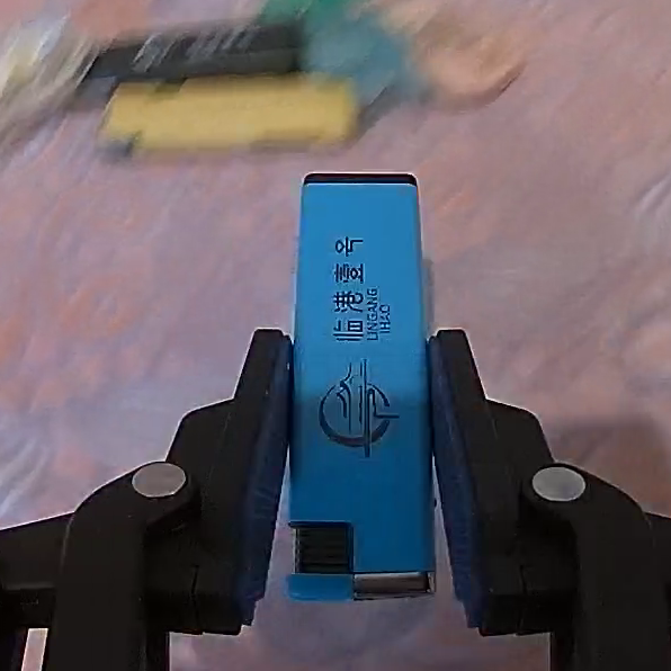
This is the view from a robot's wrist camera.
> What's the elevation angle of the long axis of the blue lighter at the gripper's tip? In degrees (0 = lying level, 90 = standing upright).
3 deg.
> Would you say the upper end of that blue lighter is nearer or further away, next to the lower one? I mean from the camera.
Further away.
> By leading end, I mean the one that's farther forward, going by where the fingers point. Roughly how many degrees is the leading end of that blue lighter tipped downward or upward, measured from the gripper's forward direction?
Up by 38 deg.
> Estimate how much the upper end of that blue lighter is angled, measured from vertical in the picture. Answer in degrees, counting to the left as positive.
-1
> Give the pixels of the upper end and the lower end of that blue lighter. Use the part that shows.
[367, 173] and [359, 603]
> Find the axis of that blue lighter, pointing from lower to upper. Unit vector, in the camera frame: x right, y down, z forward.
[0.04, -0.92, 0.40]
